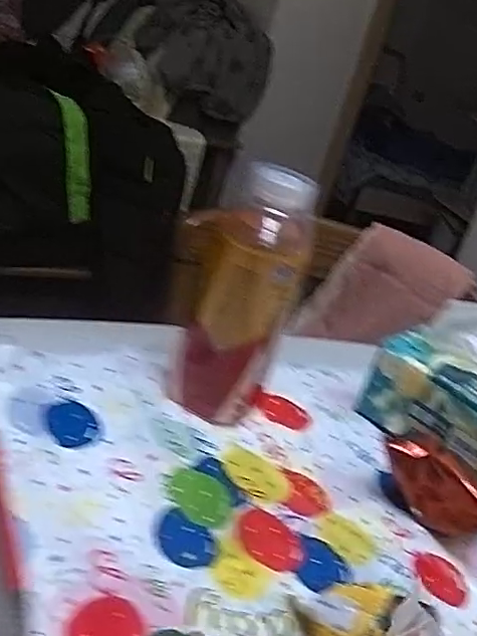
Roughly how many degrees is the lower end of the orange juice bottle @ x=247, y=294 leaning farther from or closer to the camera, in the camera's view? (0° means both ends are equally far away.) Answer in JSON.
{"direction": "farther", "degrees": 16}
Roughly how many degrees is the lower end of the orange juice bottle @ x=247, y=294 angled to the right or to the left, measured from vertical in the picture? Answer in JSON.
{"direction": "left", "degrees": 19}
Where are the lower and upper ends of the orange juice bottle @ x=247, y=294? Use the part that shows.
x=205, y=419 and x=288, y=169
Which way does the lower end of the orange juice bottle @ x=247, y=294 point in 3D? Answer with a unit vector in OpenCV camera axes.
x=-0.30, y=0.90, z=0.31
